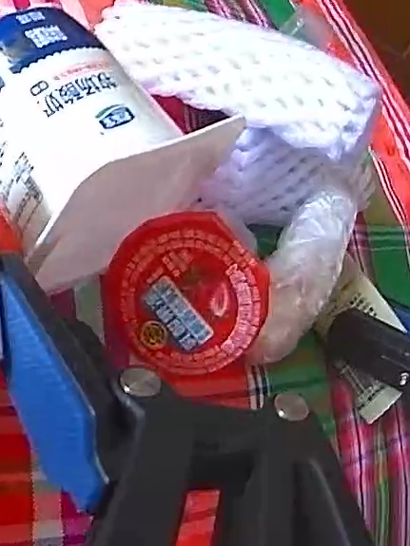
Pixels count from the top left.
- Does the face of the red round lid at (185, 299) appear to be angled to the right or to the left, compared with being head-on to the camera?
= left
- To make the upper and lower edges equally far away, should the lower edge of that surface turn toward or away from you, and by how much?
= turn it 26° toward me
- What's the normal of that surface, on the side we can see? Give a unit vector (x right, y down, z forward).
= (-0.27, 0.38, -0.88)
